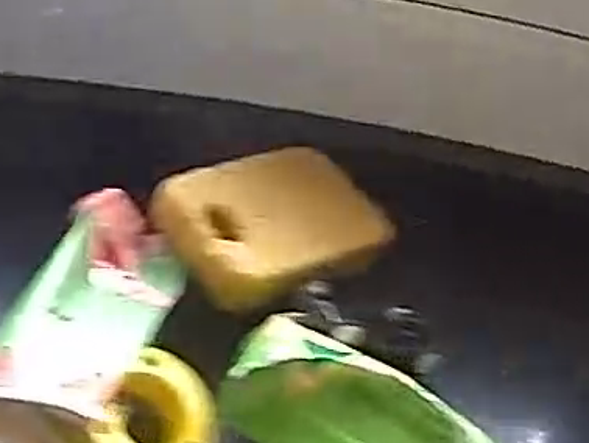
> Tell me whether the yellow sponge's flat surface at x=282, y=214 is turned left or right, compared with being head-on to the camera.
right
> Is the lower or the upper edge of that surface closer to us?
lower
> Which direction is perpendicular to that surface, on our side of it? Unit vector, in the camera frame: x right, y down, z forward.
x=0.42, y=-0.69, z=-0.58
